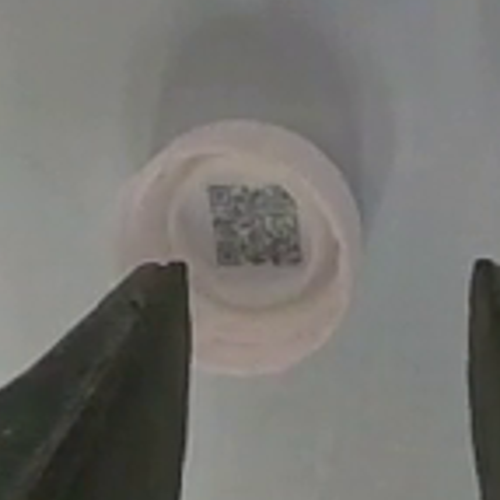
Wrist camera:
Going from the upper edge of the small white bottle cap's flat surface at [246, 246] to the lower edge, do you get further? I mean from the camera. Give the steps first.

Normal (right, down, forward): (-0.29, 0.42, -0.86)
Result: yes

